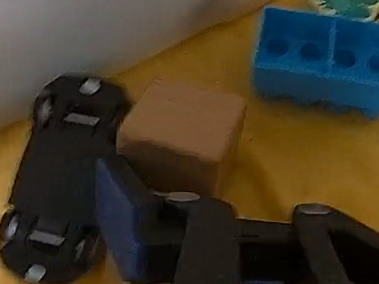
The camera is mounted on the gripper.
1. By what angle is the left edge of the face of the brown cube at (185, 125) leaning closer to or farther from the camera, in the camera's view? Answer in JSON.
{"direction": "closer", "degrees": 5}
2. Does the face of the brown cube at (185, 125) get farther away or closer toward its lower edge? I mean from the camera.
Closer
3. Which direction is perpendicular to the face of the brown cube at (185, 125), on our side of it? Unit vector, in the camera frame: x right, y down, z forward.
[0.07, -0.65, -0.76]
